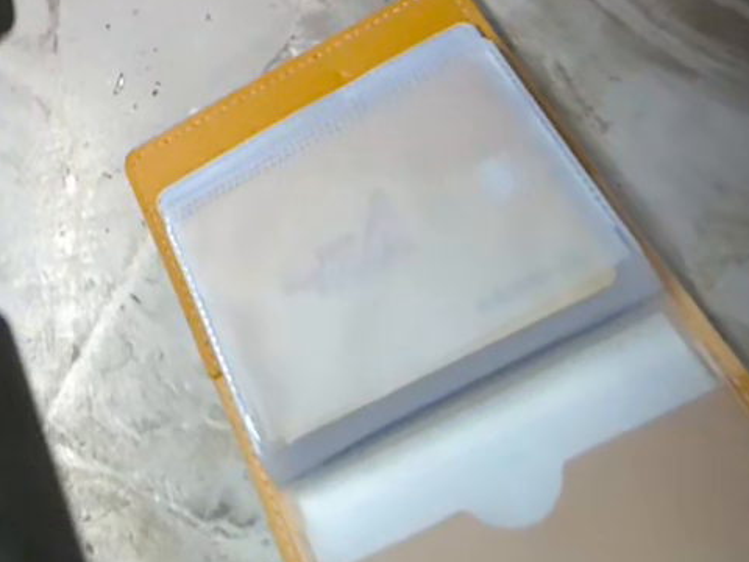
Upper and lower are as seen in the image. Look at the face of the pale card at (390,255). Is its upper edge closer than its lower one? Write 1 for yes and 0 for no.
0
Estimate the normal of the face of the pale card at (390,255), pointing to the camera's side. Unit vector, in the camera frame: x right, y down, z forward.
(-0.17, -0.23, -0.96)
